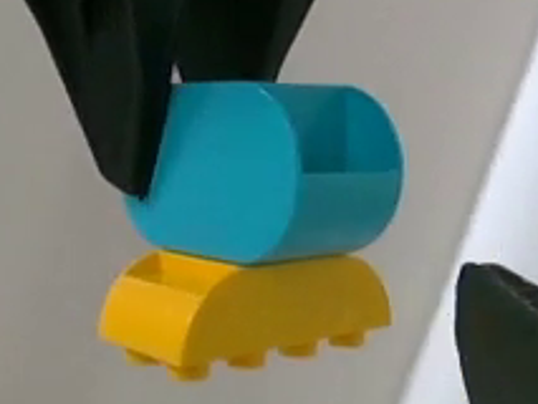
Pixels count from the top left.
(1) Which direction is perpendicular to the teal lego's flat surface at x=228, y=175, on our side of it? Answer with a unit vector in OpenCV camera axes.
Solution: x=-0.74, y=0.02, z=-0.68
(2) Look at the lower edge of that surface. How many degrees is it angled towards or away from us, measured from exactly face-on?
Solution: 0°
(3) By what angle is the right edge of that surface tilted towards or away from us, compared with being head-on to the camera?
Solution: towards by 50°
